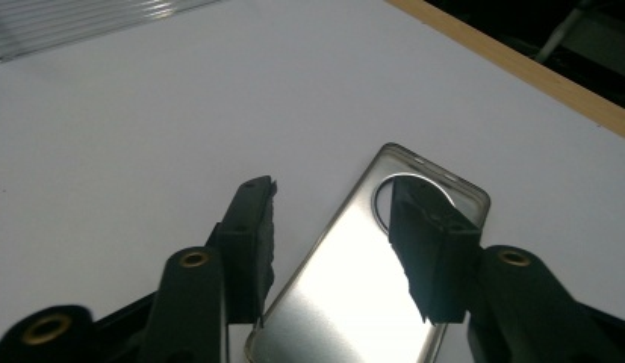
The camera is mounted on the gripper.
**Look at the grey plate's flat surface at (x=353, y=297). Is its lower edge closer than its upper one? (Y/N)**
Y

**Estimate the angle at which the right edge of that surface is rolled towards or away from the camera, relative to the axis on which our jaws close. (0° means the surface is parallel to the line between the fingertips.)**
6 degrees away

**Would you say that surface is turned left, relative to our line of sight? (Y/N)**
N

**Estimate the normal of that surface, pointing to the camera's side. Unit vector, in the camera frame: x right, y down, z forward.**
x=0.14, y=-0.58, z=-0.80

